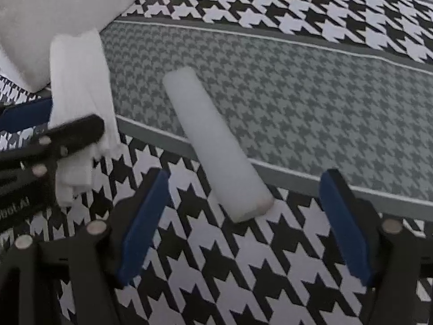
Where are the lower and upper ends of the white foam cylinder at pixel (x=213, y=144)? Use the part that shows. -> (x=255, y=218) and (x=174, y=69)
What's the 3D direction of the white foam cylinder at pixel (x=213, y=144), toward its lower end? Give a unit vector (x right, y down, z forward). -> [0.40, 0.76, -0.52]
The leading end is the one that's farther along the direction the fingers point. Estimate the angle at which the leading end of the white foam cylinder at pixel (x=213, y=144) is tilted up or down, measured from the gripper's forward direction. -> up by 30 degrees
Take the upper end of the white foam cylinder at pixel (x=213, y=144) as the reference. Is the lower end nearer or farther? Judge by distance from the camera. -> nearer
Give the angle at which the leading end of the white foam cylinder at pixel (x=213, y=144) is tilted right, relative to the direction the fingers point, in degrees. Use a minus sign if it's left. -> -30
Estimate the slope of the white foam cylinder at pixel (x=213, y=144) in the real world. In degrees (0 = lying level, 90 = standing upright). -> 1 degree
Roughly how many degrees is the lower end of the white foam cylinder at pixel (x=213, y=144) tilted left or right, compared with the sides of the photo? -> right by 28 degrees
